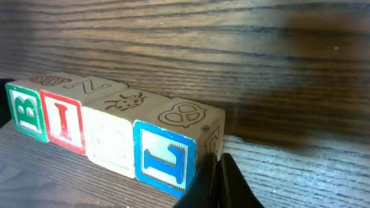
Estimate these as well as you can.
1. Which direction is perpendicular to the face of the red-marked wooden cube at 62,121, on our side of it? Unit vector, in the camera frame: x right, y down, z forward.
x=-0.51, y=0.30, z=-0.81
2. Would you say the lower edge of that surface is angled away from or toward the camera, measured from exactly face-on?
away from the camera
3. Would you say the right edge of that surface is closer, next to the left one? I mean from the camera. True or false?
true
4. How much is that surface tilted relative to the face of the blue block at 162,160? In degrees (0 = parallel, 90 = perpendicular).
1 degree
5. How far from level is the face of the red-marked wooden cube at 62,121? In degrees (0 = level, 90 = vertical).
2 degrees
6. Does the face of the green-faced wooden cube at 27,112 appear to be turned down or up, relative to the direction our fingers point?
up
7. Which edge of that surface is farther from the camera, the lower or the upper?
the lower edge
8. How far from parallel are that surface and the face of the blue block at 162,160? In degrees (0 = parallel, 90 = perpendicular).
0 degrees
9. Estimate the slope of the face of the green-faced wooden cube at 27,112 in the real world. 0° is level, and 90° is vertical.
1 degree
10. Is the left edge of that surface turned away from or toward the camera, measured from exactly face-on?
away from the camera
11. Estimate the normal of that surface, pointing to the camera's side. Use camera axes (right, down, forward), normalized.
x=-0.49, y=0.32, z=-0.81
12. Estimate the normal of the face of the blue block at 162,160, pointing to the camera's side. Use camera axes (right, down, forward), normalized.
x=-0.49, y=0.32, z=-0.81
